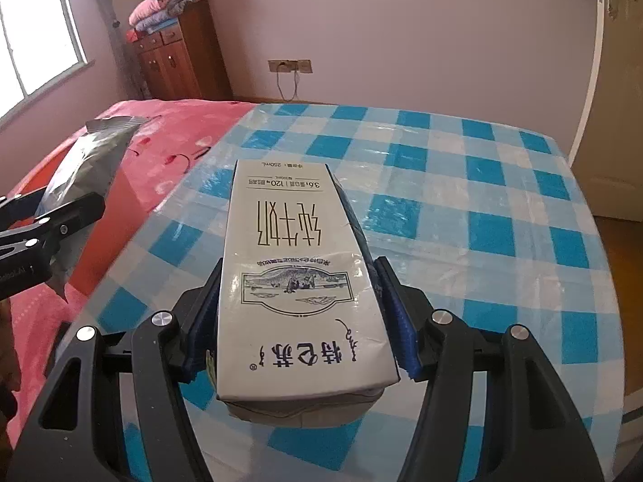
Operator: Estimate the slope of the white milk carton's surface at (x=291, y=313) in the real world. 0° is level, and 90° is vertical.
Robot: 12°
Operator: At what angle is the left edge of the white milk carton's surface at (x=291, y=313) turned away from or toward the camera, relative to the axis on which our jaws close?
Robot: 4° toward
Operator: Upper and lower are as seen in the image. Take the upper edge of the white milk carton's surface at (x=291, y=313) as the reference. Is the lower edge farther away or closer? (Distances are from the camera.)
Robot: closer
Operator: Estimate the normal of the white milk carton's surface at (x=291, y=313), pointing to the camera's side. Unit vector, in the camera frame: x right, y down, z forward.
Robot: (0.11, -0.66, -0.75)
